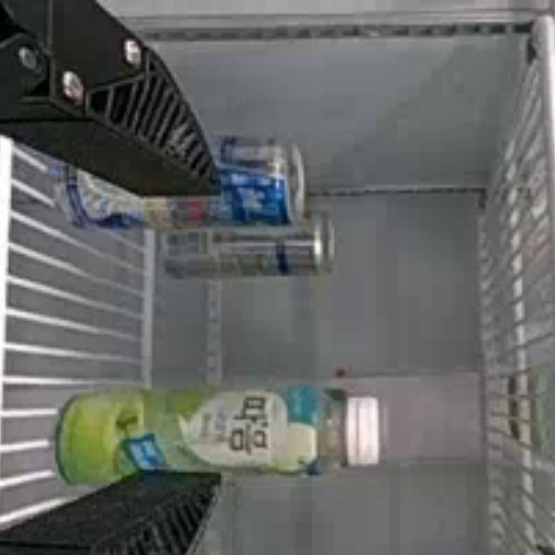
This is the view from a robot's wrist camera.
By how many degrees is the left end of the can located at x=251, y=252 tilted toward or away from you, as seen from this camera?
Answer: away by 16°
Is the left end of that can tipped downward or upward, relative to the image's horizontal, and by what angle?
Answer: down by 3°
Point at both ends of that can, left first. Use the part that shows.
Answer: x=163, y=257 and x=333, y=248
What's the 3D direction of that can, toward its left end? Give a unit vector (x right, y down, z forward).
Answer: (-0.97, 0.06, 0.23)
